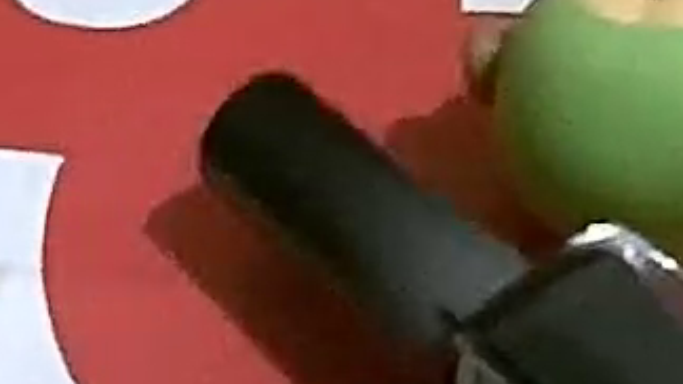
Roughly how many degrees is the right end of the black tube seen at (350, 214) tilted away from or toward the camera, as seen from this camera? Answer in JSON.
{"direction": "toward", "degrees": 34}
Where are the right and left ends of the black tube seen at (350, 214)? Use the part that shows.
(477, 327) and (223, 102)
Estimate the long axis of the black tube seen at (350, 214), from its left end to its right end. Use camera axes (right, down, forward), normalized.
[0.62, 0.55, -0.56]
